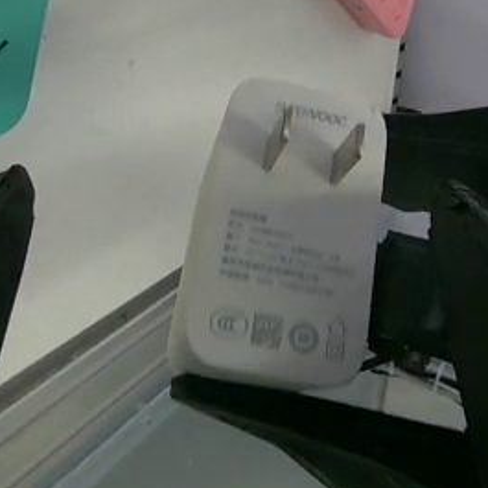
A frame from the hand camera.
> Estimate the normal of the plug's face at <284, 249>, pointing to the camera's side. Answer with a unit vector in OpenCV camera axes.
(0.19, -0.17, -0.97)
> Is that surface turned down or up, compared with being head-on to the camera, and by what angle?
10° up
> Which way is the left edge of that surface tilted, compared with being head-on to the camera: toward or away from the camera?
toward
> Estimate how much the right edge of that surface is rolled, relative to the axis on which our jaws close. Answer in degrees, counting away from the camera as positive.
12
